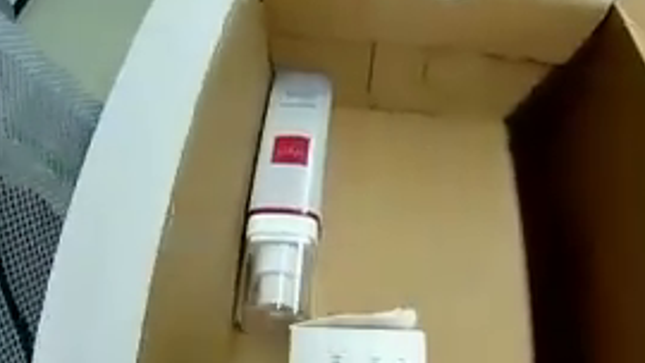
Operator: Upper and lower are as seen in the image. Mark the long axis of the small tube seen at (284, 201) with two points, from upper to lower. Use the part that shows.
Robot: (301, 72) and (271, 331)
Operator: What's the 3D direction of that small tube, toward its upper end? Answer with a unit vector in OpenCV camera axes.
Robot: [0.07, -0.86, 0.51]
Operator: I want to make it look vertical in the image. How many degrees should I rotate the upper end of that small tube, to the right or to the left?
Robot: Turn it to the left by 6°
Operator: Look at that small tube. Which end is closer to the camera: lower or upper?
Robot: The lower end
